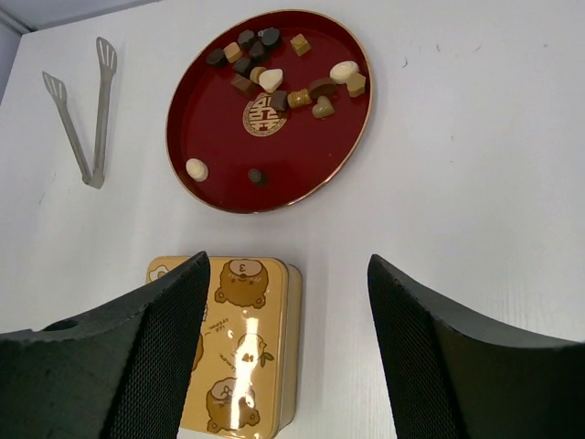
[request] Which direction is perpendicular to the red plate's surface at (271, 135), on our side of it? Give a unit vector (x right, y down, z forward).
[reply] (-0.34, -0.23, -0.91)
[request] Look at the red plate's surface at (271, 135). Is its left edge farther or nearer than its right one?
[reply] farther
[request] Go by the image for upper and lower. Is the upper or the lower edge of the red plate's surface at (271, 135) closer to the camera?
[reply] lower
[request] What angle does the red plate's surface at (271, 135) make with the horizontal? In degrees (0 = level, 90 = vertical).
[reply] 1°
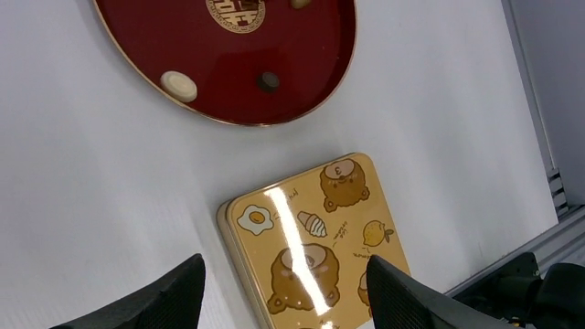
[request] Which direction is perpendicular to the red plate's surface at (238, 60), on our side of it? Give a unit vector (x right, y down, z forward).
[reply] (0.40, -0.18, -0.90)
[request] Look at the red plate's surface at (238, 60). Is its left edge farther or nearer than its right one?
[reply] nearer
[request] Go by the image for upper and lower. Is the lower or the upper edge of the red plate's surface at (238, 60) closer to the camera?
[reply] lower
